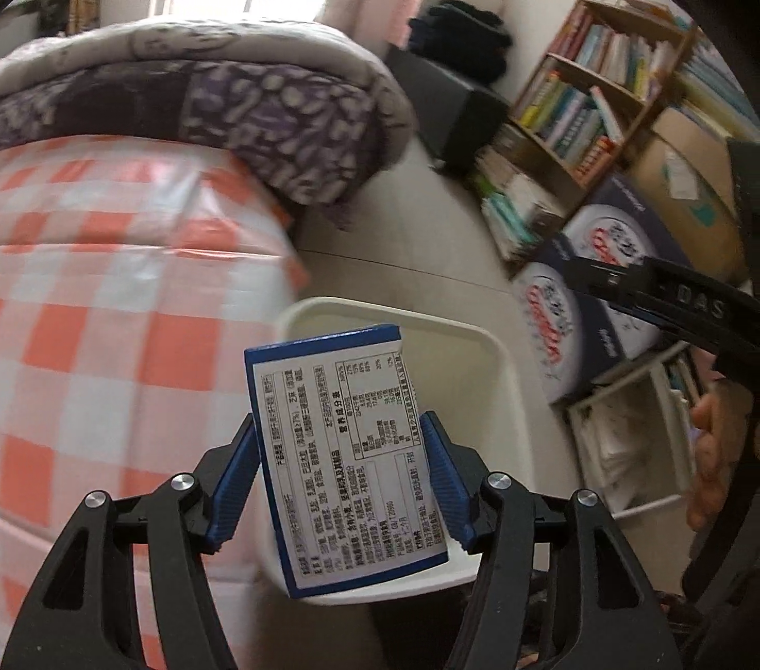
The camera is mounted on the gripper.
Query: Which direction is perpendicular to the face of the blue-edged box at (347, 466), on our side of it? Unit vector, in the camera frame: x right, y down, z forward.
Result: x=0.19, y=-0.37, z=-0.91
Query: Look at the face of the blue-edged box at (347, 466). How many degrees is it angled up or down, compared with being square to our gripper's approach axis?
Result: Up by 36 degrees.
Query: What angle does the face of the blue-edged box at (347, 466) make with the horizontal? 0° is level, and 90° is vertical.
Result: 16 degrees.
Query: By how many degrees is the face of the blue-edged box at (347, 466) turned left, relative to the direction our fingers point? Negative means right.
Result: -5
